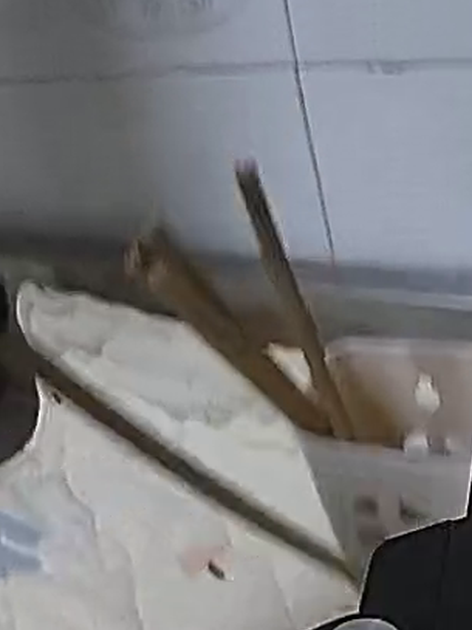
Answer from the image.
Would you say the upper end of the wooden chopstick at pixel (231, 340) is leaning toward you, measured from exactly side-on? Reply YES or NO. YES
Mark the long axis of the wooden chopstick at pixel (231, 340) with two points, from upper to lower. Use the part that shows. (138, 240) and (327, 437)
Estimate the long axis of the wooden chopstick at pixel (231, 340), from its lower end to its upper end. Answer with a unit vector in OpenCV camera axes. (-0.61, -0.65, -0.45)
